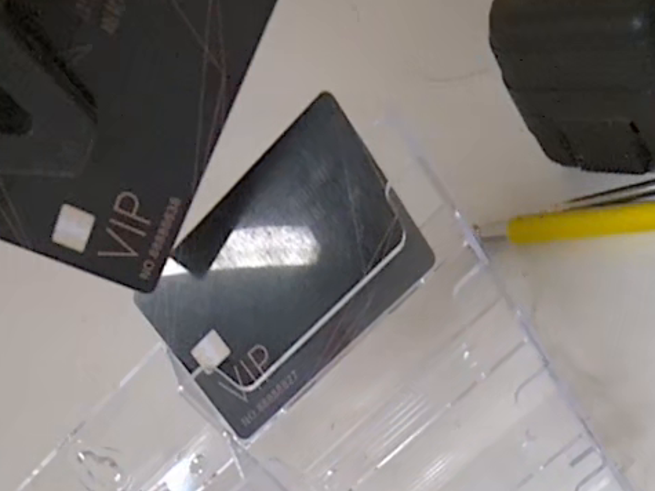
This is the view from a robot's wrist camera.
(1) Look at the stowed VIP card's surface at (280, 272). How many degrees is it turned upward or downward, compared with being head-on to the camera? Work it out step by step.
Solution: Normal (right, down, forward): x=-0.21, y=-0.12, z=-0.97
Result: Up by 6°
